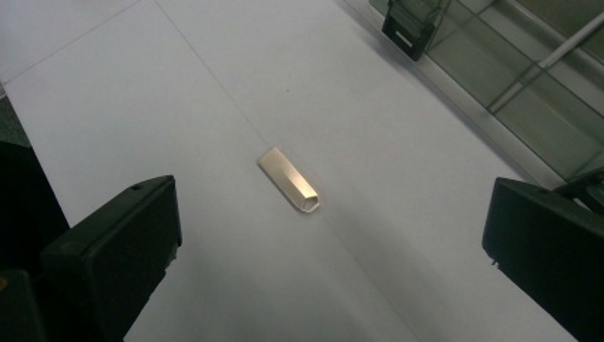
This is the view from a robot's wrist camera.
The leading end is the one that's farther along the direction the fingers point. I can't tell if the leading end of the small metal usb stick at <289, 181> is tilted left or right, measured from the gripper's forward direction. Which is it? Left
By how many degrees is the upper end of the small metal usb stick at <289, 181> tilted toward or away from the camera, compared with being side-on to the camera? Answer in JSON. {"direction": "away", "degrees": 17}
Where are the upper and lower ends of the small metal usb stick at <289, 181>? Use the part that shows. <264, 152> and <314, 209>
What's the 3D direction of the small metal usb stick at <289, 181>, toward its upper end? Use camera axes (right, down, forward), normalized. [-0.64, -0.71, 0.28]
